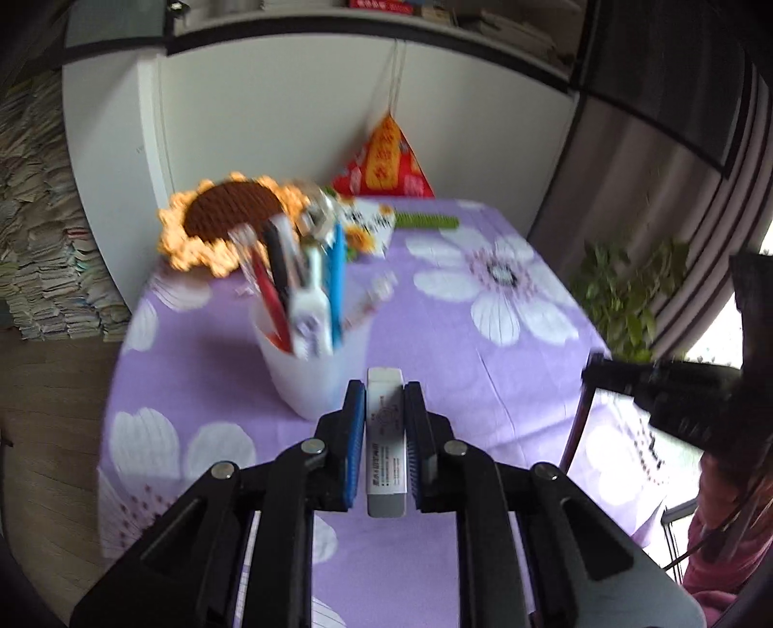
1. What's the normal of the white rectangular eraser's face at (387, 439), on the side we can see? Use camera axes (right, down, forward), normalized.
(0.05, -0.44, -0.90)
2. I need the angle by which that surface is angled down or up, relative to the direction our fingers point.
Up by 41 degrees
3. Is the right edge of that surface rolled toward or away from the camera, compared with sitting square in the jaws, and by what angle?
Away by 2 degrees
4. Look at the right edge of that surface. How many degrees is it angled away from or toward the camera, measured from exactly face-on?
Away by 3 degrees
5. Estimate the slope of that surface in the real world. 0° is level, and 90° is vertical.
17 degrees
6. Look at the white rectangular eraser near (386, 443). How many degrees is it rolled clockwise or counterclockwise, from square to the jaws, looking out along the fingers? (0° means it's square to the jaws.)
Counterclockwise by 3 degrees
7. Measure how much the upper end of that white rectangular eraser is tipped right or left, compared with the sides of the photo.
Left by 2 degrees
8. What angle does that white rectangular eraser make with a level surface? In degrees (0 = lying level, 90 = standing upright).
17 degrees
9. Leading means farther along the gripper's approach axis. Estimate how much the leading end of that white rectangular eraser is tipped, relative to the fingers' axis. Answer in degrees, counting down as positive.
-49
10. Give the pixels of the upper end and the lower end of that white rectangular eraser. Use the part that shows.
(383, 367) and (389, 517)
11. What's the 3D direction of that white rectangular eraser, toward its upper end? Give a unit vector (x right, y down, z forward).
(-0.04, -0.90, 0.43)
